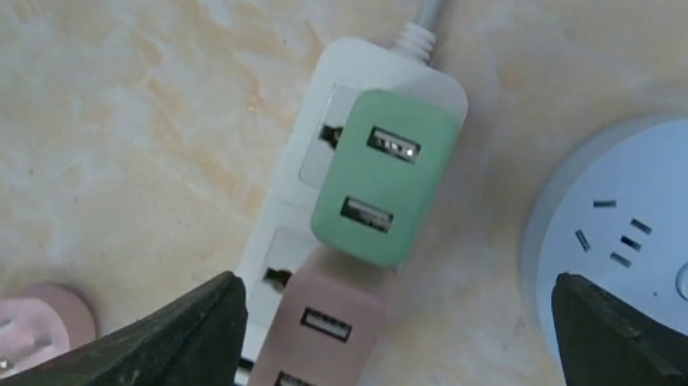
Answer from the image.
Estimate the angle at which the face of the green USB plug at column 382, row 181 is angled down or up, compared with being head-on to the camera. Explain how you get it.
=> Normal (right, down, forward): [-0.18, 0.13, -0.98]
Result: 6° down
